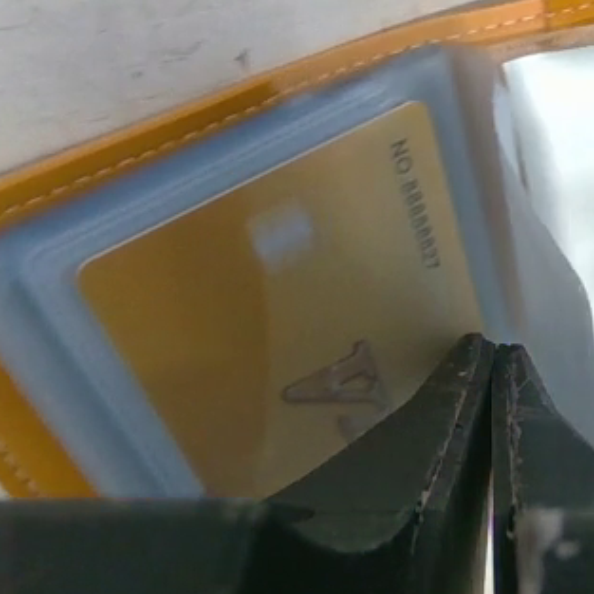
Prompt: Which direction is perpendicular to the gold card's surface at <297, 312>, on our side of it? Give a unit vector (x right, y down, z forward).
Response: x=0.29, y=0.40, z=-0.87

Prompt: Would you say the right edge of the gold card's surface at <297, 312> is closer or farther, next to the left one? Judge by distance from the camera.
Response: farther

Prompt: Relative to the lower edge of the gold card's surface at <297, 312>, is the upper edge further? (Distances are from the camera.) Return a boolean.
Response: false

